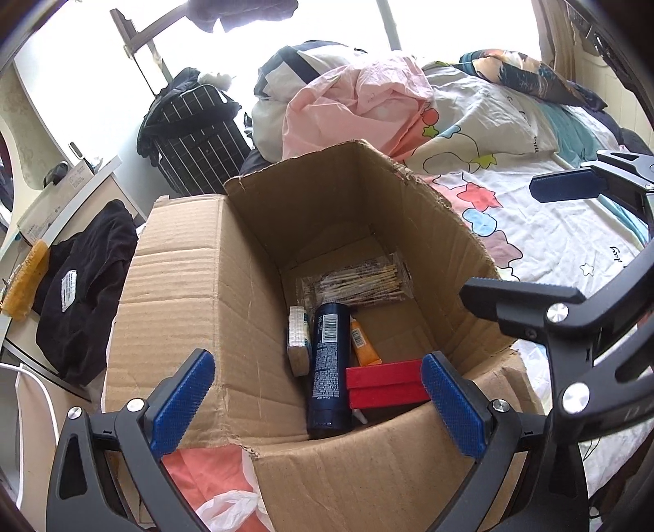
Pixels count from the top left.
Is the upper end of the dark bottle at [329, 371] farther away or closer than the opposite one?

farther away

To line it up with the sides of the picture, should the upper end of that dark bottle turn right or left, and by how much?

turn it 2 deg left

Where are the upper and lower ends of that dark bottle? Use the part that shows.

[331, 302] and [327, 439]

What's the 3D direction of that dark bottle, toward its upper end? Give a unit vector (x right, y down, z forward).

[0.02, -0.76, 0.65]

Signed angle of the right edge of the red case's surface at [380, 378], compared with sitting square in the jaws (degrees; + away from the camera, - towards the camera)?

-18

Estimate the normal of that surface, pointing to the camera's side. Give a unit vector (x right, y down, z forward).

[-0.26, -0.37, -0.89]

